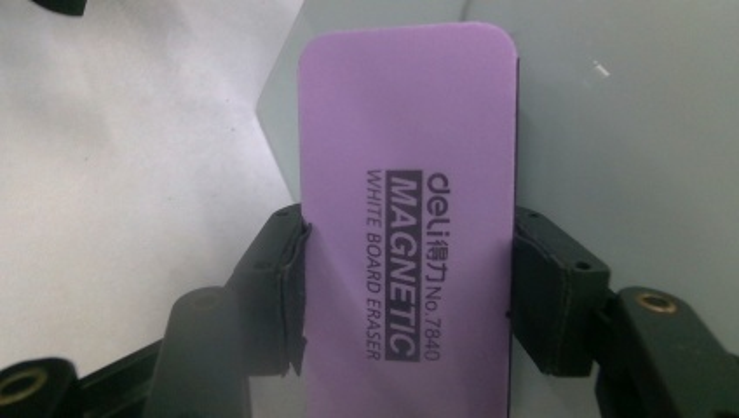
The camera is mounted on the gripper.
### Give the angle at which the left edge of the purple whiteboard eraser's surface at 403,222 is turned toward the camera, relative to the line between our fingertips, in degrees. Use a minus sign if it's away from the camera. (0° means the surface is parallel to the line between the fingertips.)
-10

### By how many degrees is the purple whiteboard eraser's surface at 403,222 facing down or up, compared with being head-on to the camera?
5° down.

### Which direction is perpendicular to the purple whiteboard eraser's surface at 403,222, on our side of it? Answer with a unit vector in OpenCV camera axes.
[-0.16, 0.05, -0.99]

